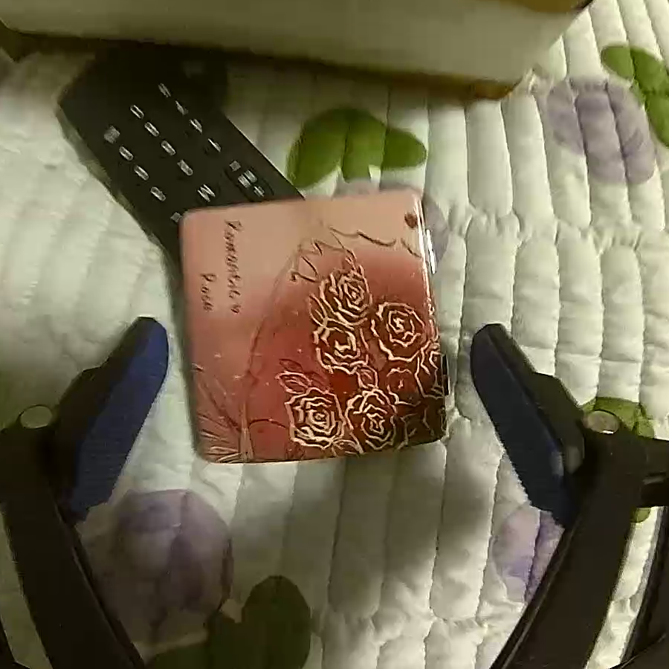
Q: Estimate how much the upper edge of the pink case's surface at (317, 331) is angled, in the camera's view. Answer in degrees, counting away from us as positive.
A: -5
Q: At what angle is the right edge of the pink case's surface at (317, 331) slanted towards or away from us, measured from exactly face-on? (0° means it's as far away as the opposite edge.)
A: towards us by 3 degrees
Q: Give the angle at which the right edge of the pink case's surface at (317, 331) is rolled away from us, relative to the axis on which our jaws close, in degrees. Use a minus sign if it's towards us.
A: -3
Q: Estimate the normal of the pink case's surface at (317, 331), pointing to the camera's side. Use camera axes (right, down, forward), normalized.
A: [-0.01, 0.10, -0.99]
